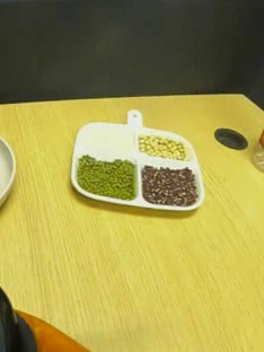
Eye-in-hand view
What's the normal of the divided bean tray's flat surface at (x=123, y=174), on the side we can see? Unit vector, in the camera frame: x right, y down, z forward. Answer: x=0.19, y=-0.73, z=-0.66
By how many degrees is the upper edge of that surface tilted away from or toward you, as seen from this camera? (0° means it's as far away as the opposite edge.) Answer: 48° away
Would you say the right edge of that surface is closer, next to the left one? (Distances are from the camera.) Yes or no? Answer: no
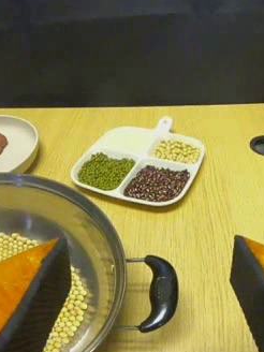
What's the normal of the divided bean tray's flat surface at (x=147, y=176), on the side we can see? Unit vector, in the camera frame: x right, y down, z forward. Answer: x=-0.11, y=-0.74, z=-0.67
